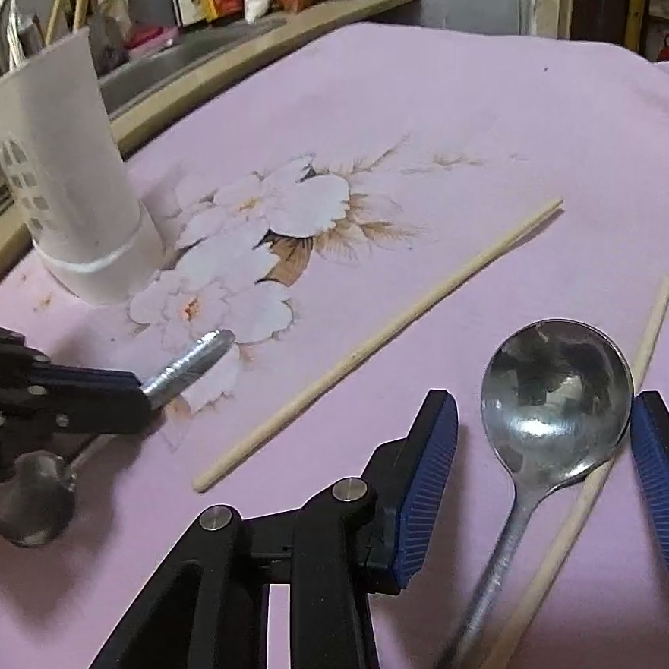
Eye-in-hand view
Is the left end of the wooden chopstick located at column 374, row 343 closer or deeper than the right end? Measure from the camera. Closer.
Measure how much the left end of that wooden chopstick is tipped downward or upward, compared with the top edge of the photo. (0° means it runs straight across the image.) 38° down.
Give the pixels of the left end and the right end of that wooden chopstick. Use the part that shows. column 196, row 490 and column 563, row 201
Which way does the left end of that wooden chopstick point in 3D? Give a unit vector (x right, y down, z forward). (-0.79, 0.59, -0.17)
